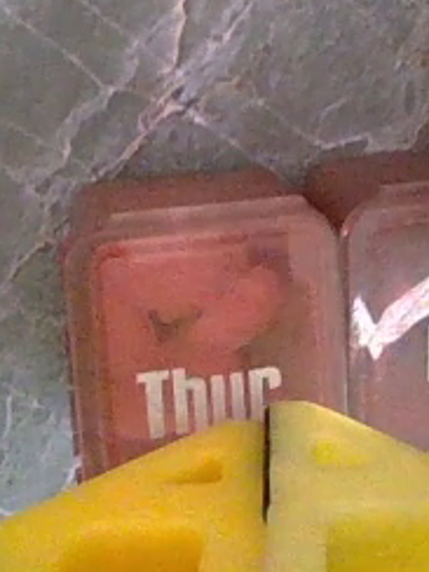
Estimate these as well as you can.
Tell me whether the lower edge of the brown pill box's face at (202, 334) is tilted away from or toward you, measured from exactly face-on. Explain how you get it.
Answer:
Normal (right, down, forward): x=0.19, y=0.32, z=-0.93
Result: Away
